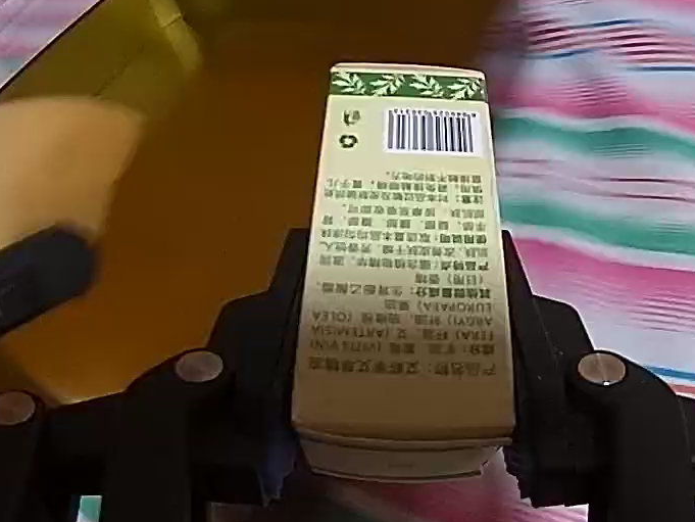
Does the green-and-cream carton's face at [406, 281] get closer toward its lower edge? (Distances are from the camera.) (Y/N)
Y
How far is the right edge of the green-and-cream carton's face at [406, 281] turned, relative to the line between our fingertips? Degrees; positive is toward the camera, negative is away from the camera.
1
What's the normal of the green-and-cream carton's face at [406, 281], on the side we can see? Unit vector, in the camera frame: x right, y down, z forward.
[-0.07, -0.50, -0.87]
